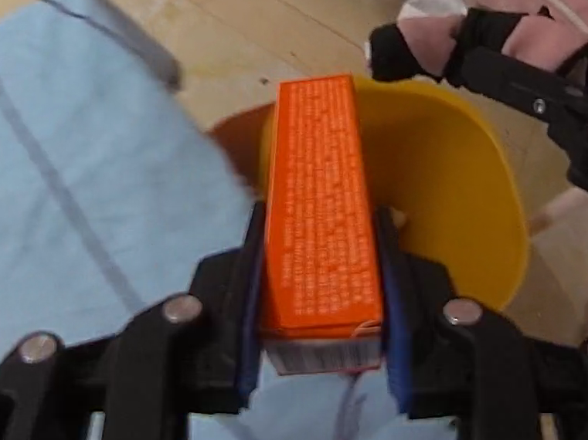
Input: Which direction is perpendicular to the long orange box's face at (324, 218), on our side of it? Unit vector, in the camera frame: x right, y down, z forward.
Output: [-0.11, -0.63, -0.77]
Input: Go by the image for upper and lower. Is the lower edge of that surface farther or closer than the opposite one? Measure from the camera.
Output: Closer.
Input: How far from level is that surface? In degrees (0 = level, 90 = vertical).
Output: 22 degrees.
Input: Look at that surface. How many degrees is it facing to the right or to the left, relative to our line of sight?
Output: To the left by 5 degrees.
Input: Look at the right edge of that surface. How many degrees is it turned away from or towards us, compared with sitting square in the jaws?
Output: Towards us by 5 degrees.
